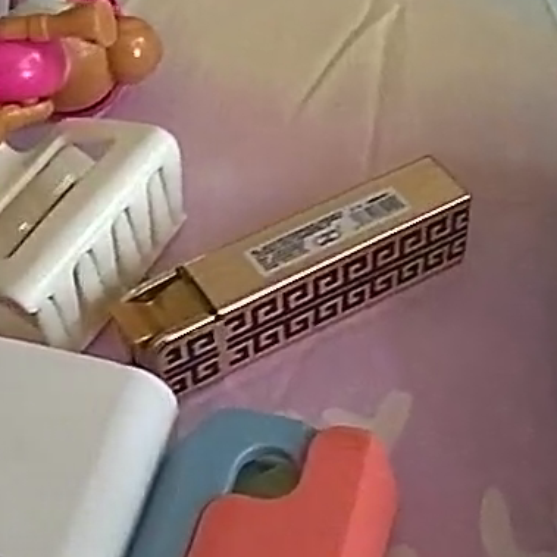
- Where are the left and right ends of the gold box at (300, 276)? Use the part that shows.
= (130, 363) and (468, 190)
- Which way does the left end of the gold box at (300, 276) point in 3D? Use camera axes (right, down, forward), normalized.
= (-0.84, 0.43, -0.33)
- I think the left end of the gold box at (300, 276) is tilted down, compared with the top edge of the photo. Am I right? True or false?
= true
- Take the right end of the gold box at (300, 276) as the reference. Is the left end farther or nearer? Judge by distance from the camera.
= nearer
